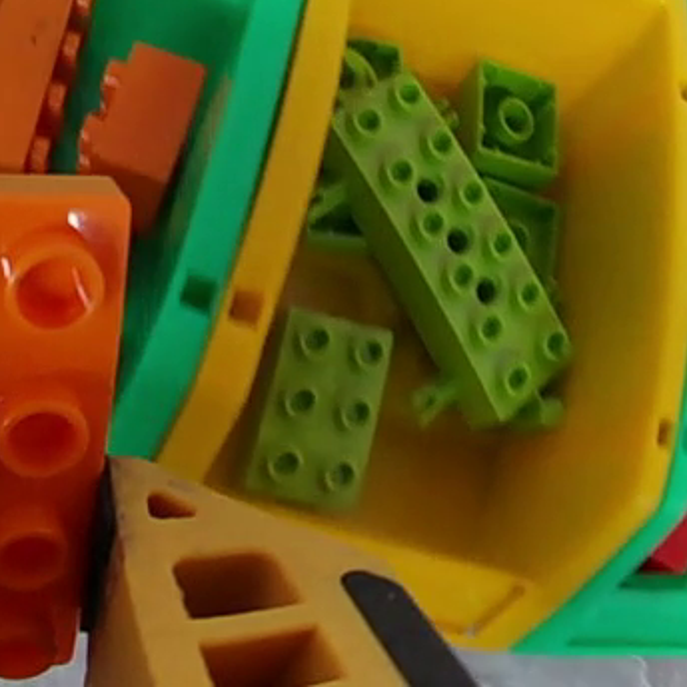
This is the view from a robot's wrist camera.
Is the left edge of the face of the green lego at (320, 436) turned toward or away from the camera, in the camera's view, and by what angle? Toward the camera by 20 degrees.
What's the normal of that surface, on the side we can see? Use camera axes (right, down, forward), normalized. x=0.37, y=-0.13, z=-0.92
